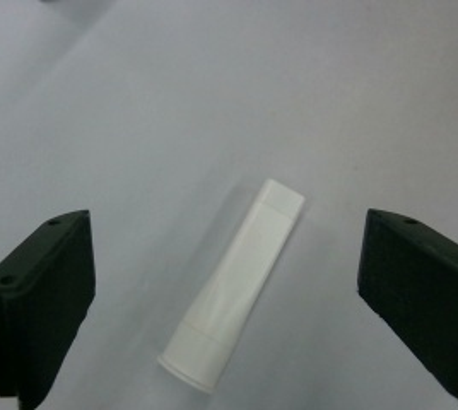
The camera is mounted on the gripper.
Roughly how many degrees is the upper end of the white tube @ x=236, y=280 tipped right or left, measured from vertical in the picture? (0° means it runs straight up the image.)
28 degrees right

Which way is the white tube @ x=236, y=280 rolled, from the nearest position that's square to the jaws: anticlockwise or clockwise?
clockwise

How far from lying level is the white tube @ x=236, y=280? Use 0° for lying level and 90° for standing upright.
2 degrees

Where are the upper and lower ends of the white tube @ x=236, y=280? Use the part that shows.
x=286, y=187 and x=184, y=381

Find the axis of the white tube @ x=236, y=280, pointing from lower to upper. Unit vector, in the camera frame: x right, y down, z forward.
x=0.47, y=-0.84, z=0.27

